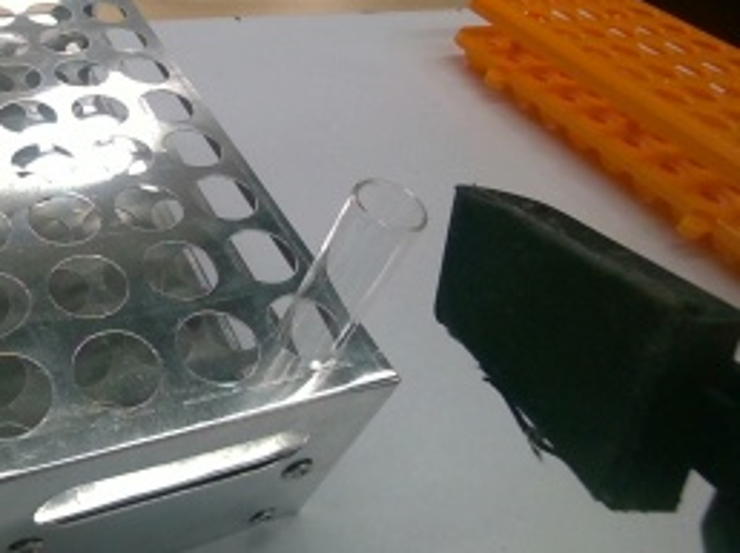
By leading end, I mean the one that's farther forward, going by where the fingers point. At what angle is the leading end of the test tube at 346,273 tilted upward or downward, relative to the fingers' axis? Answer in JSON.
{"direction": "down", "degrees": 64}

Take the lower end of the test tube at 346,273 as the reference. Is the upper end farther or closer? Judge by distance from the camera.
Closer

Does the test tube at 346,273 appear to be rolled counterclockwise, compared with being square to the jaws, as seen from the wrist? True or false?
False

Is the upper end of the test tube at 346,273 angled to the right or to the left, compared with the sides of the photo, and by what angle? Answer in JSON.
{"direction": "right", "degrees": 30}

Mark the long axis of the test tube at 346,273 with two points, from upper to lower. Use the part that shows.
397,185 and 296,360

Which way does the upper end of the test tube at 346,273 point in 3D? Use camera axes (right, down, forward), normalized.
x=0.39, y=-0.65, z=-0.65

